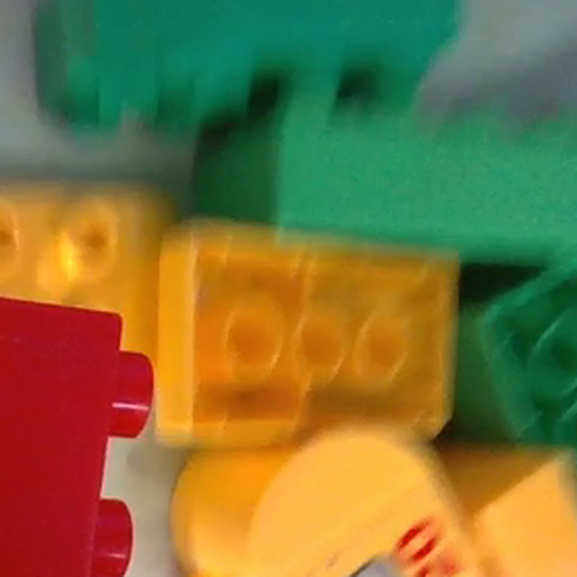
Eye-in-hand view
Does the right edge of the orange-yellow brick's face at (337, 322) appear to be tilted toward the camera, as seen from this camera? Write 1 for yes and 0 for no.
0
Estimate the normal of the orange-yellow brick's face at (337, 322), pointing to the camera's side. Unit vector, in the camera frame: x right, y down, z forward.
(0.70, -0.03, -0.72)
